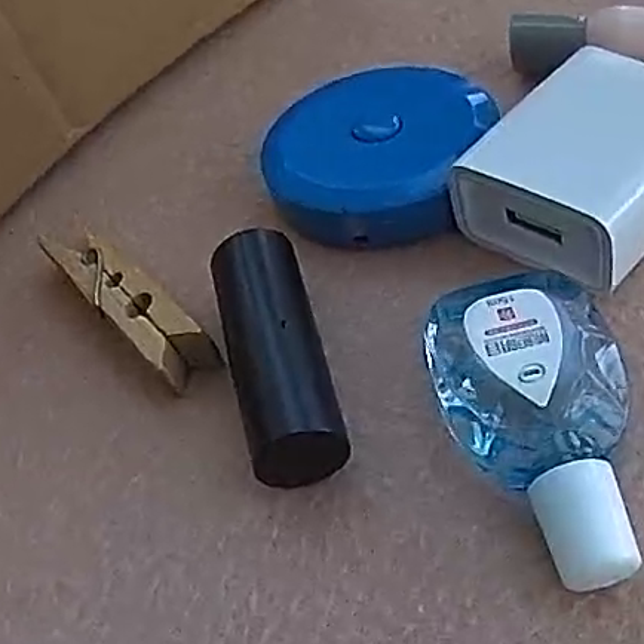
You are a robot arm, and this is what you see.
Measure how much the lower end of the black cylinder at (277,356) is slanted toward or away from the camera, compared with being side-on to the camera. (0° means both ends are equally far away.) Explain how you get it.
Ends: lower (305,485); upper (250,229)
Axis, upper to lower (right, down, forward): [0.19, 0.75, -0.63]
Result: 39° toward
